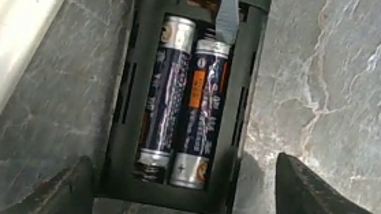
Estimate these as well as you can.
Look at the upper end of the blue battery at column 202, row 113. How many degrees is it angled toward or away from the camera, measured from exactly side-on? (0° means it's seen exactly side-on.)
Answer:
Away from the camera by 6°
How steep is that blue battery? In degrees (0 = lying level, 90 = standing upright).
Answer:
0°
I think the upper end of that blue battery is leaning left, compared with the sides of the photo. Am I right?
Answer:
Nope
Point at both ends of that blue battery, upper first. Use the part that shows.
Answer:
column 217, row 38 and column 187, row 188
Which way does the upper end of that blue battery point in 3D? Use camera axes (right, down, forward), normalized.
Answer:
x=0.20, y=-0.98, z=0.10
